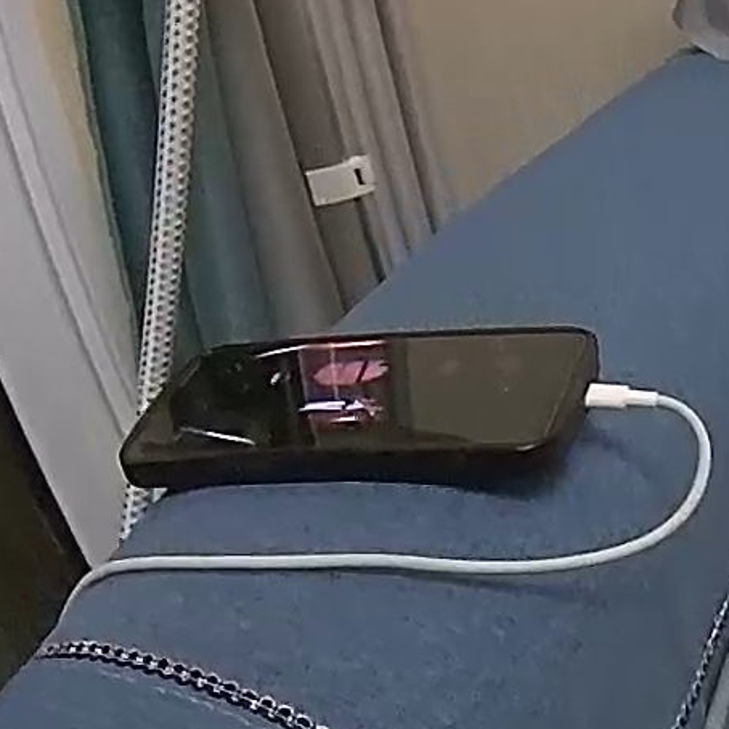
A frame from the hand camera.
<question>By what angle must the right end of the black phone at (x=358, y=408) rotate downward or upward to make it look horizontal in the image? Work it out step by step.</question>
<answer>Ends: right (x=600, y=394); left (x=120, y=433)
Result: Turn it downward by 5°.</answer>
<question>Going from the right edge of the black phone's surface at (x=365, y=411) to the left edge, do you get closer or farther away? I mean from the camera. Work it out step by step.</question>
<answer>Normal (right, down, forward): x=-0.23, y=-0.85, z=-0.48
Result: Farther away.</answer>
